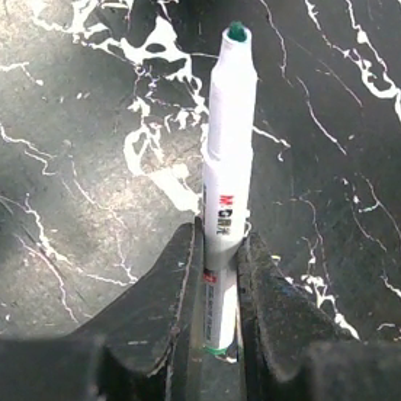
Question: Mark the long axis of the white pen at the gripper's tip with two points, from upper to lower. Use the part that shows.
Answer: <236, 22> and <217, 352>

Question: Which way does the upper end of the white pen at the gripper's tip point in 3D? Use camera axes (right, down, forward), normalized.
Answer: [0.01, -0.67, -0.74]

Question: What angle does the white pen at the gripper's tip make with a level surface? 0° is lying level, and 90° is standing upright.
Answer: 37°

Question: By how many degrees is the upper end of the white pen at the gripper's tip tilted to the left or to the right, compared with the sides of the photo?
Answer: 3° right

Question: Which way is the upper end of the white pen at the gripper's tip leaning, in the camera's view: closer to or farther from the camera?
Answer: closer

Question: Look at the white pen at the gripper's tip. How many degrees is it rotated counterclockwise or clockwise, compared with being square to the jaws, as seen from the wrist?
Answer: 3° CW

